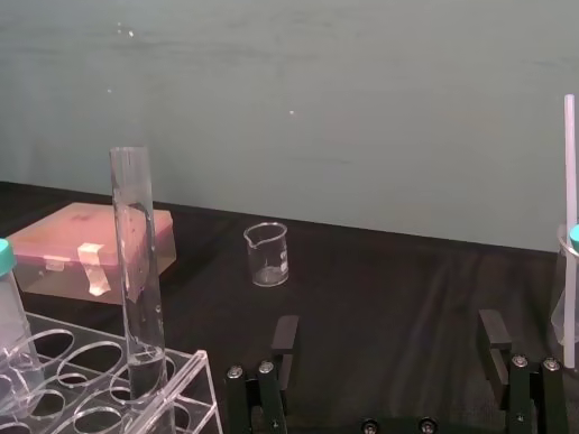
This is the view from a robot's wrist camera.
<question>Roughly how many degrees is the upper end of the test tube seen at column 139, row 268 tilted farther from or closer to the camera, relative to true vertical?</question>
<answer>11° farther</answer>
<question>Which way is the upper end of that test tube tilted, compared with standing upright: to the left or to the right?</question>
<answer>right</answer>
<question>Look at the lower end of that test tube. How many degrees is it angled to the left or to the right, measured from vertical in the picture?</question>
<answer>5° right</answer>
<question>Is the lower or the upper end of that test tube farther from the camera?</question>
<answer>lower</answer>
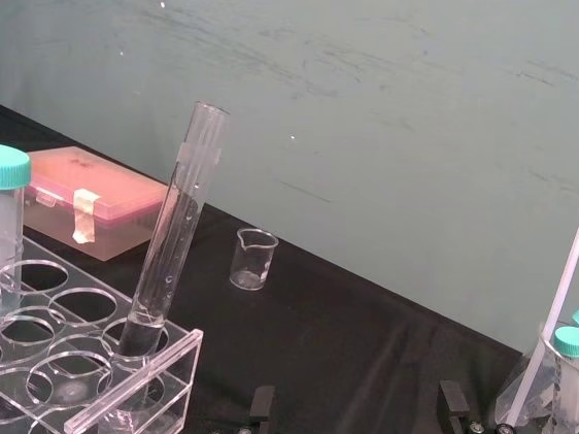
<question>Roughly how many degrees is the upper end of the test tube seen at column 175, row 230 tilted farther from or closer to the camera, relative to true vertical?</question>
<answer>14° farther</answer>
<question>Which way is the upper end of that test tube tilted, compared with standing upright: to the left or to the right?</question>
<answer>right</answer>
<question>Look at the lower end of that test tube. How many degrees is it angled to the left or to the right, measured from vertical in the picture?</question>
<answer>18° left</answer>
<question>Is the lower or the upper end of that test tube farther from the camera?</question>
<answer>lower</answer>
